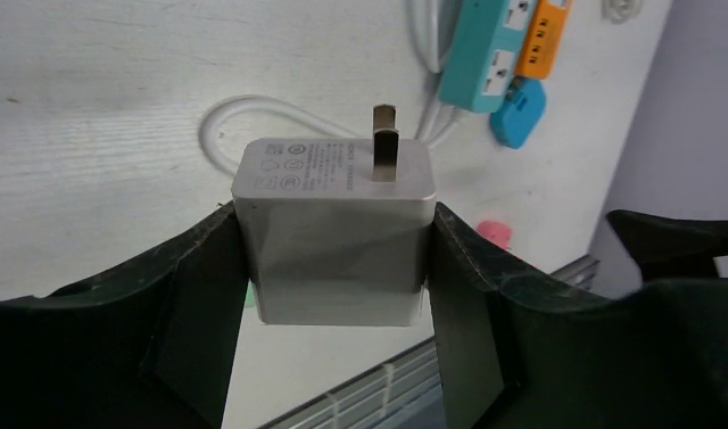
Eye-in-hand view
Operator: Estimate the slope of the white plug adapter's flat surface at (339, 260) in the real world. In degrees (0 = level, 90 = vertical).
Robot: 41 degrees
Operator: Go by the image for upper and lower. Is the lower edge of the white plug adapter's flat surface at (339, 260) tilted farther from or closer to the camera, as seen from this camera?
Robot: Farther
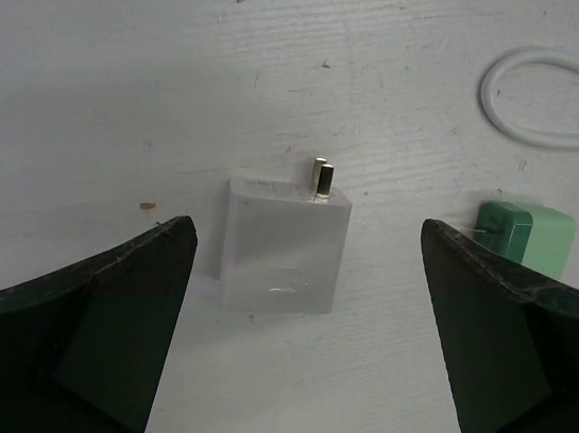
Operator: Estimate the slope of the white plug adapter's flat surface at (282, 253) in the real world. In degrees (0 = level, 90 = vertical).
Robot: 4 degrees
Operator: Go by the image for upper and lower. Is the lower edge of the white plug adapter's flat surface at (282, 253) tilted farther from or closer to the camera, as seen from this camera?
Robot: Farther
